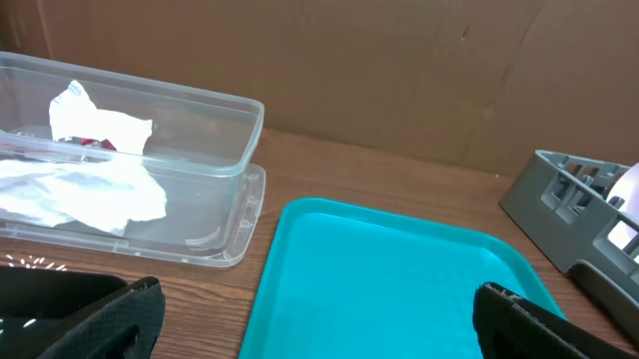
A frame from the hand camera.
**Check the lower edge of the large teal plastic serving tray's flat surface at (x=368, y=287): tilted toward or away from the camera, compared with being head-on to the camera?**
toward

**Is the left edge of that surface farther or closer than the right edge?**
closer

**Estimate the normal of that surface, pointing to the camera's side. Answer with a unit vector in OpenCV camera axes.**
(0.21, -0.84, -0.51)

